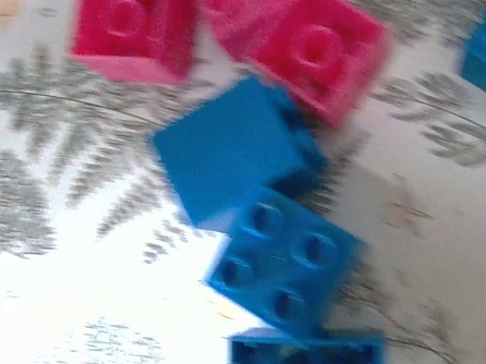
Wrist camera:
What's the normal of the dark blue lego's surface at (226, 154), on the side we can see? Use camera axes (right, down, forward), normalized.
x=-0.37, y=-0.19, z=-0.91
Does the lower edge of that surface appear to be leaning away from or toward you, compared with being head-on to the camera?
toward me
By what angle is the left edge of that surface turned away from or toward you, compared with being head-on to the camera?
away from me by 25 deg
